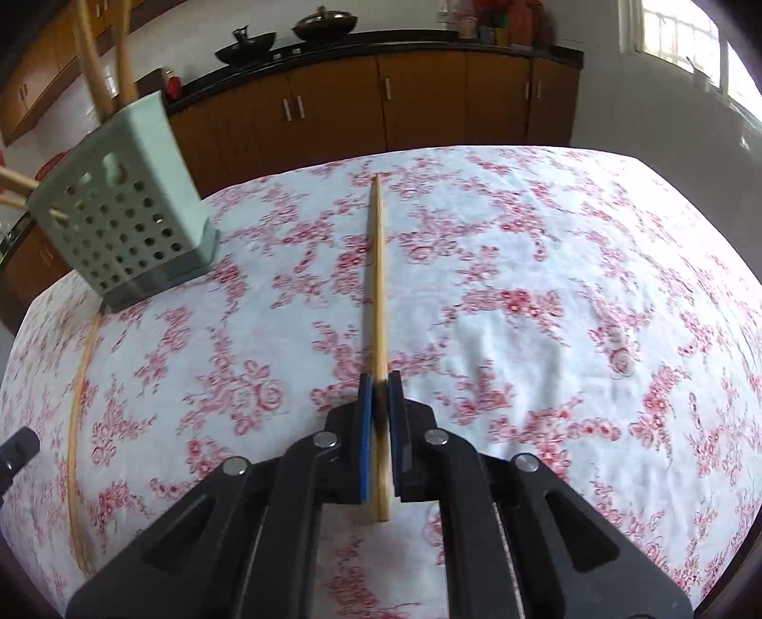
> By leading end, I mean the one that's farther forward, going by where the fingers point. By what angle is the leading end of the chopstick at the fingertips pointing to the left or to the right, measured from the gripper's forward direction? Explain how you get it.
Ends: upper (378,174); lower (383,521)
Axis, lower to upper (right, down, forward): x=-0.01, y=-0.78, z=0.63
Fingers: x=-0.01, y=-0.25, z=0.97
Result: left by 1 degree
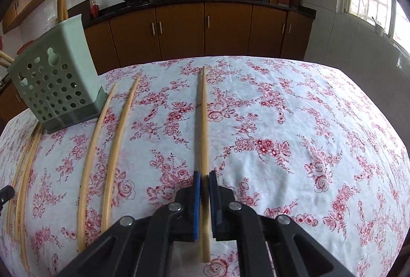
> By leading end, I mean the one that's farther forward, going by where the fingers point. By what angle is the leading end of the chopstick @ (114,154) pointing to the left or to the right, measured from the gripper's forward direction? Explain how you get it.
Ends: upper (138,76); lower (105,234)
Axis, lower to upper (right, down, forward): x=-0.15, y=-0.77, z=0.62
Fingers: x=-0.01, y=-0.26, z=0.97
Result: left by 10 degrees
